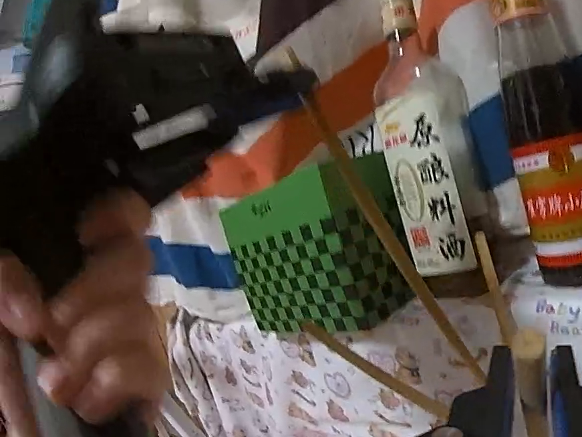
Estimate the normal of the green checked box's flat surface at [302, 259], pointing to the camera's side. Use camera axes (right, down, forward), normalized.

[-0.75, 0.26, -0.61]

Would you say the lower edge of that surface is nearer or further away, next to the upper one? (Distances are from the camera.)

further away

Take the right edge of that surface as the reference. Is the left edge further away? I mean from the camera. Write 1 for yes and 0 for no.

1

